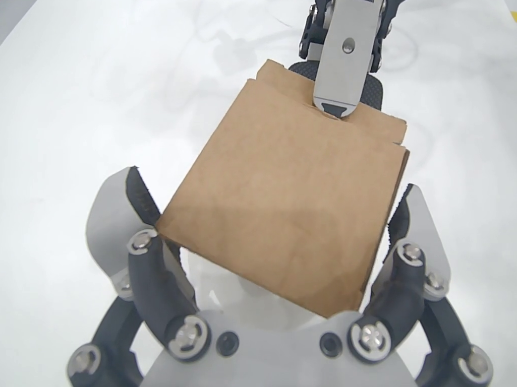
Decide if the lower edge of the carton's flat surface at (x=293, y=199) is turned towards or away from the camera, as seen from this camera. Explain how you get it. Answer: Normal (right, down, forward): (-0.04, -0.24, -0.97)
Result: Towards the camera
